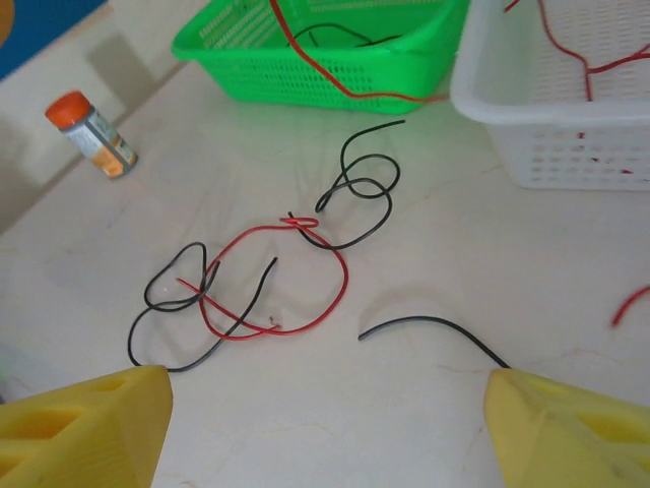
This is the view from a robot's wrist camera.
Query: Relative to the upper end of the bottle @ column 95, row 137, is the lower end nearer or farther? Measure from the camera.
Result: farther
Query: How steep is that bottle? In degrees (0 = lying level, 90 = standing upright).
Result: 88 deg
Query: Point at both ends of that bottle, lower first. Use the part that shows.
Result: column 127, row 172 and column 58, row 99
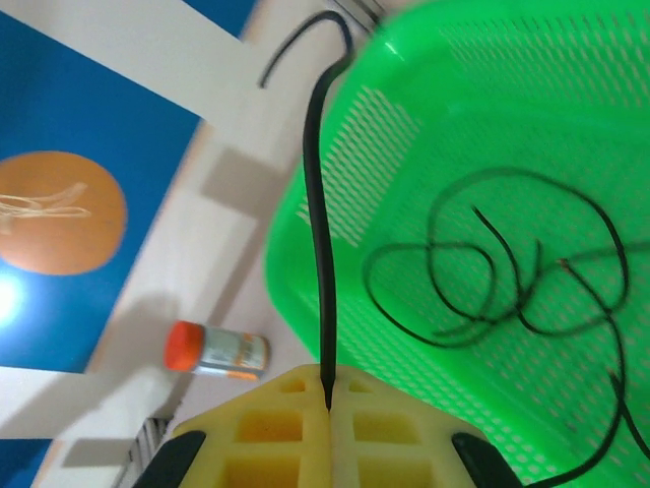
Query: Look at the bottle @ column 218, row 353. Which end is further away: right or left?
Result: the right end
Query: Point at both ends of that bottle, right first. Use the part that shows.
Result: column 268, row 360 and column 166, row 346
